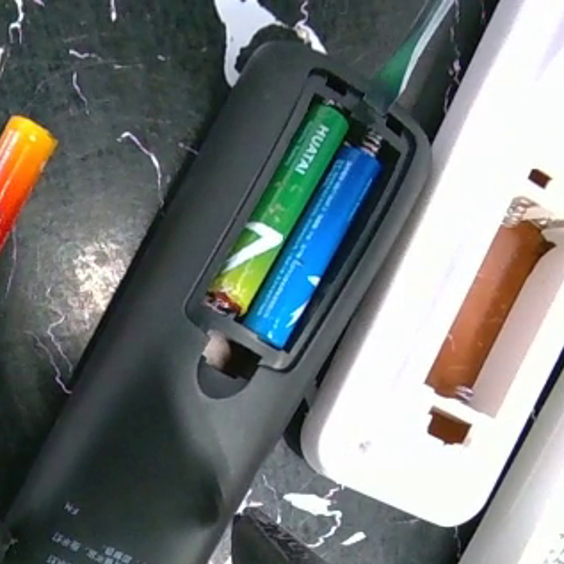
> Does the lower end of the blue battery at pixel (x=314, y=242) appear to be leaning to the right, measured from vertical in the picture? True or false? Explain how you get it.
Ends: lower (x=261, y=339); upper (x=372, y=135)
Result: false
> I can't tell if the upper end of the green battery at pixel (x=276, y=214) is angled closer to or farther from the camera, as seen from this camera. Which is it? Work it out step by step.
Ends: upper (x=337, y=105); lower (x=221, y=312)
Axis, lower to upper (right, down, forward): [0.47, -0.86, 0.19]
Result: farther
